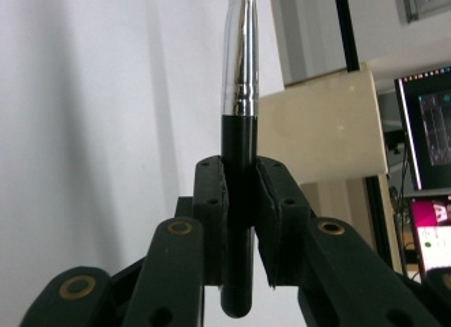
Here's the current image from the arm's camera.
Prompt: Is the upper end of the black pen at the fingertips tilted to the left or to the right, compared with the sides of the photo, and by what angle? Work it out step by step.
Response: Ends: upper (x=241, y=0); lower (x=239, y=317)
Result: 0 degrees

